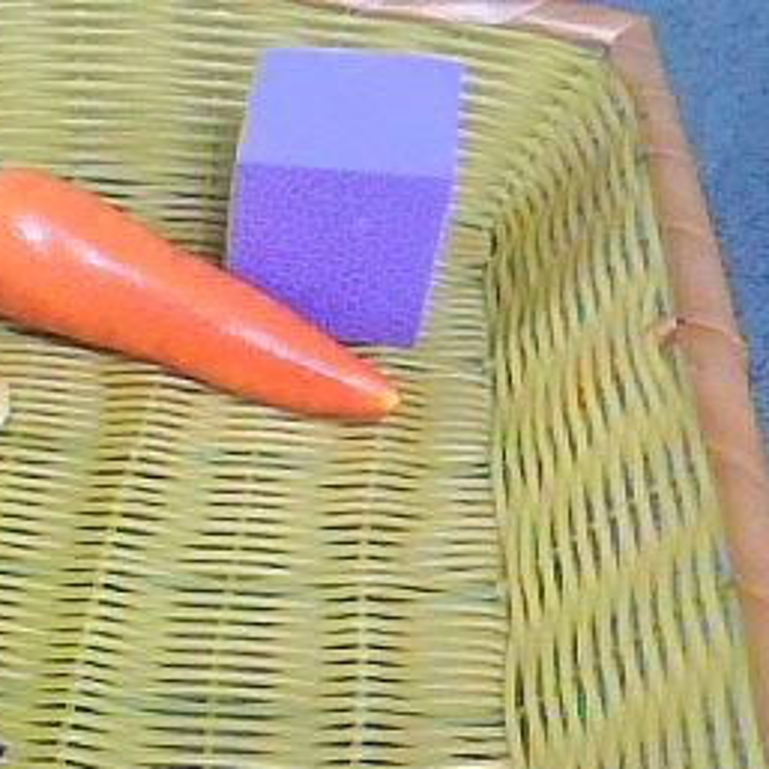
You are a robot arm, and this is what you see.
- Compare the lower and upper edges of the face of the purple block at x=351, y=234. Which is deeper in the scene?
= Lower
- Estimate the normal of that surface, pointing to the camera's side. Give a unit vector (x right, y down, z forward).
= x=-0.01, y=0.65, z=-0.76
